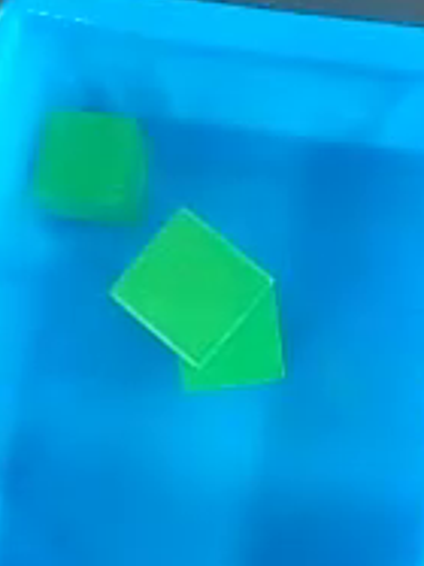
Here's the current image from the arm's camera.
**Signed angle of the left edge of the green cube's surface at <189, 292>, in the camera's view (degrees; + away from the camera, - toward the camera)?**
6

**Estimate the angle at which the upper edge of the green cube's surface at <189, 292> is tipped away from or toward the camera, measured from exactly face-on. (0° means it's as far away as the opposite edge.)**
7 degrees away.

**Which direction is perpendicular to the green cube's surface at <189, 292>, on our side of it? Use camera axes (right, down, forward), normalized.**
[-0.07, -0.13, -0.99]

